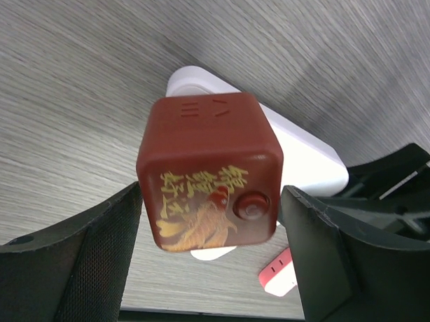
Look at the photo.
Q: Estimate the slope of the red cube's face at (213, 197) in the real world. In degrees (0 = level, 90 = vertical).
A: 15 deg
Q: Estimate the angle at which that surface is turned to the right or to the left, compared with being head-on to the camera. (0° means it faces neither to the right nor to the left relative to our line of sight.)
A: right by 7 deg
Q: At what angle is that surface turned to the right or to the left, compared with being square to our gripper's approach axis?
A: right by 7 deg
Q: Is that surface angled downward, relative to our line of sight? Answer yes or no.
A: yes
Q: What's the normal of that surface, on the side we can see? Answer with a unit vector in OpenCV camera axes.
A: [0.10, 0.48, -0.87]
